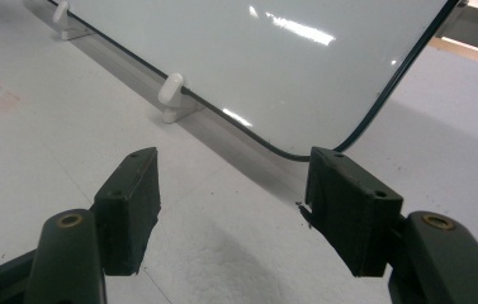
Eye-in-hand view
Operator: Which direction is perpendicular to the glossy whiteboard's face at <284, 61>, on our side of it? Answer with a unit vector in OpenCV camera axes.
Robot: (-0.40, -0.04, -0.92)
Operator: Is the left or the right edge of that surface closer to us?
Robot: The right edge
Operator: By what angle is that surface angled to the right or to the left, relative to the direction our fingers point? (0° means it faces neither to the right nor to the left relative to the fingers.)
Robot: 32 degrees to the left
